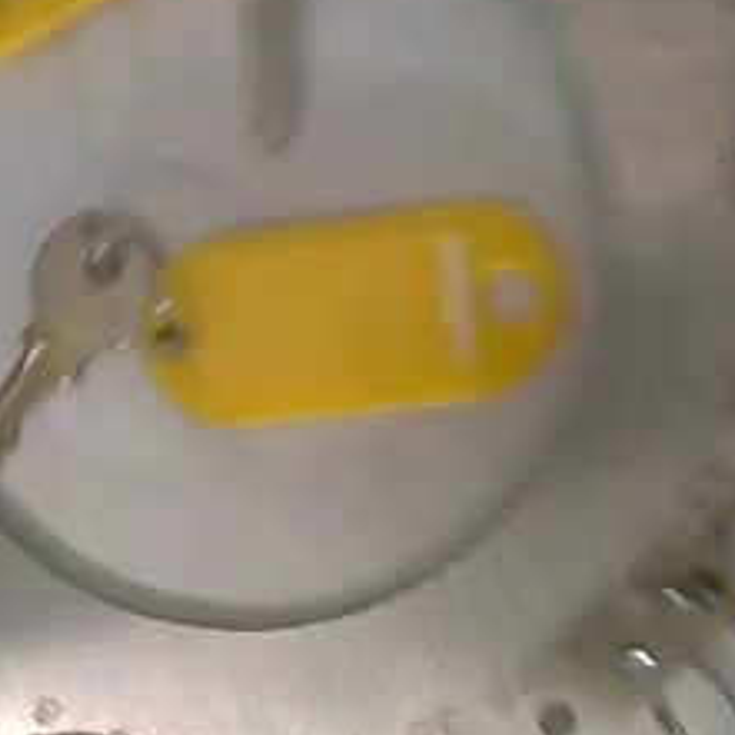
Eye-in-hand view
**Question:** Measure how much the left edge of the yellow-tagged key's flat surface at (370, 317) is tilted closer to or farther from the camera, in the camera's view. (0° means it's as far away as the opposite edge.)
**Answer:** 5° farther

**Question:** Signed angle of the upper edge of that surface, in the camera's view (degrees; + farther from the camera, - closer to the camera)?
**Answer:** 4

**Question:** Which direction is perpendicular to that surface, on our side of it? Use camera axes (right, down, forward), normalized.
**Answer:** (-0.09, -0.04, -0.99)

